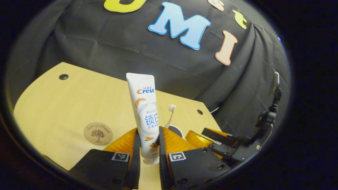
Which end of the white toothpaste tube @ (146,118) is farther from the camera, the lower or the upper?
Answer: lower
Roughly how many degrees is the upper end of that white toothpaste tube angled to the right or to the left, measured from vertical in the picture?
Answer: left by 7 degrees
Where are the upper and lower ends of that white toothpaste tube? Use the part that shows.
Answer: (141,71) and (152,164)
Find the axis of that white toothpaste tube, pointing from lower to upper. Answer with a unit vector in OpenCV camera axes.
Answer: (-0.08, -0.99, -0.12)
